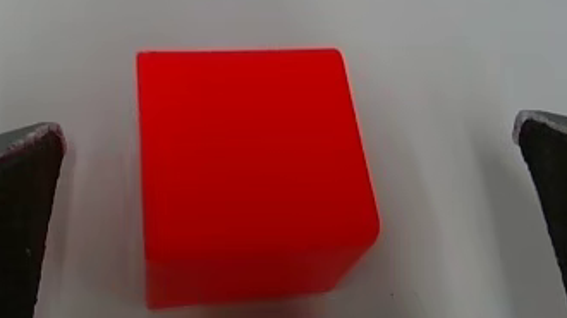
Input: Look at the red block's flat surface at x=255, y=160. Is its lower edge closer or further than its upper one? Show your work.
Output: Normal (right, down, forward): (0.18, -0.39, -0.90)
Result: Closer
